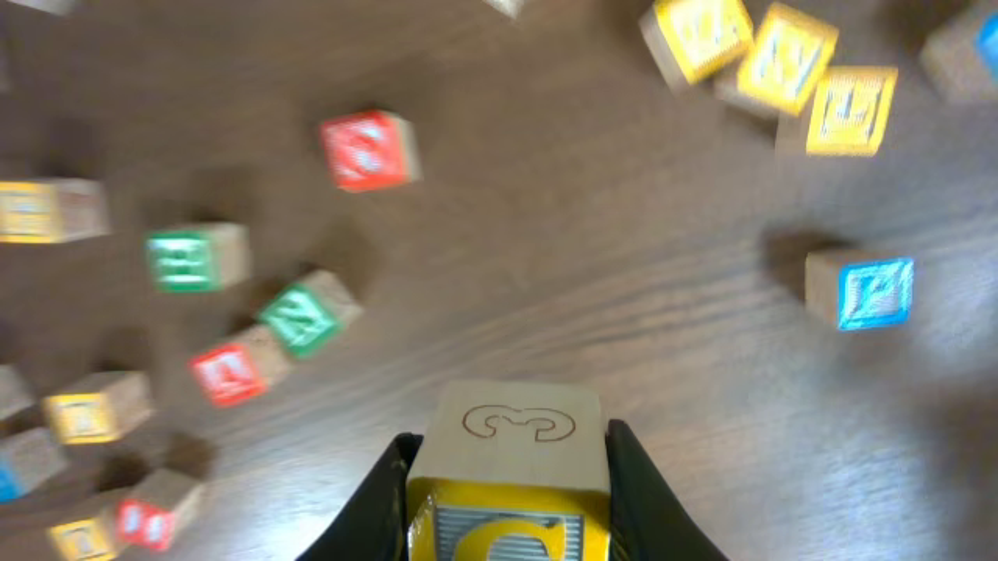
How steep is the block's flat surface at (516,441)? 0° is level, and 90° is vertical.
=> 83°
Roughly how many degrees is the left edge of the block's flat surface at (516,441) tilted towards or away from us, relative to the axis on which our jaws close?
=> 0°
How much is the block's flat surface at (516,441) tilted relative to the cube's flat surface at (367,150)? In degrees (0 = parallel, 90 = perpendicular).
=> 83°
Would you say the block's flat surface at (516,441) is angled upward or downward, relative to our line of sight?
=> upward
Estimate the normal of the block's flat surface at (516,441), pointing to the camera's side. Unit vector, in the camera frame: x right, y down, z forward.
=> x=0.01, y=-0.93, z=-0.38
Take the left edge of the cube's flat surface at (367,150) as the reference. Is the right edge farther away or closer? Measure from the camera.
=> closer
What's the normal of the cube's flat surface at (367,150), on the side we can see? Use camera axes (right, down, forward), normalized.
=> x=-0.09, y=0.25, z=-0.96
